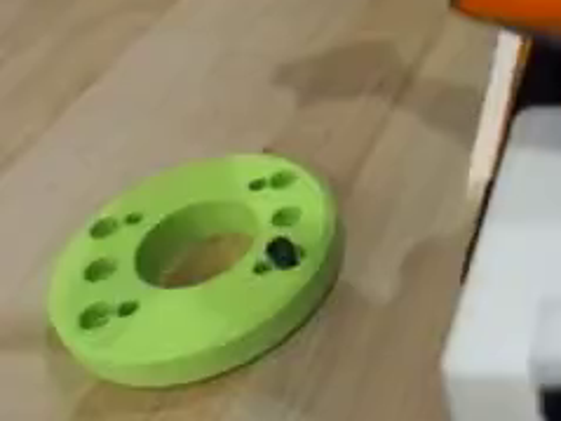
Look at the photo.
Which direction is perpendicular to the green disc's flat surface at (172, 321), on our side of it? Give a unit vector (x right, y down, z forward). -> (-0.25, -0.63, -0.73)
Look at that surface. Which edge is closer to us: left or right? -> The right edge.
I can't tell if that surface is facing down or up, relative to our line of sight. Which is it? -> Up.
